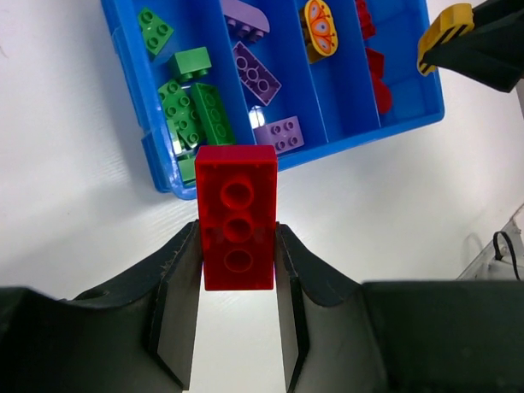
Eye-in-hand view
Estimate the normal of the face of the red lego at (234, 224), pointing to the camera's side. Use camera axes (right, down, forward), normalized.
(0.06, 0.45, -0.89)
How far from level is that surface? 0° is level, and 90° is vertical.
35°.
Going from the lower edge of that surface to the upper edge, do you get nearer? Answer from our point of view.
Yes.
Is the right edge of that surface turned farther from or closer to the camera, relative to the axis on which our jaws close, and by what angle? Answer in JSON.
{"direction": "farther", "degrees": 2}
